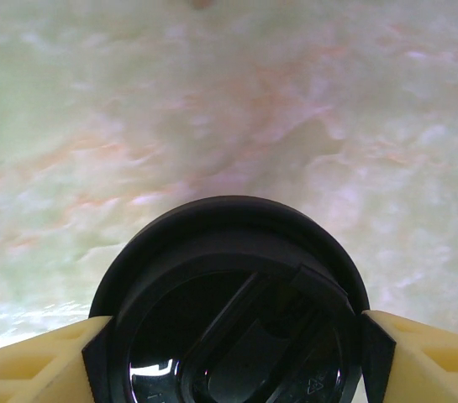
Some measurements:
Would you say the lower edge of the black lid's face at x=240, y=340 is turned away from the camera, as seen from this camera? yes
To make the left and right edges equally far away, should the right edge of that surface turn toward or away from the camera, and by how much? turn it 5° toward the camera
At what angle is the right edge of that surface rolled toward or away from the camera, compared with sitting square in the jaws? 3° away
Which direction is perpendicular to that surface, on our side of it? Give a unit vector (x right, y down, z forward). [0.04, 0.20, -0.98]
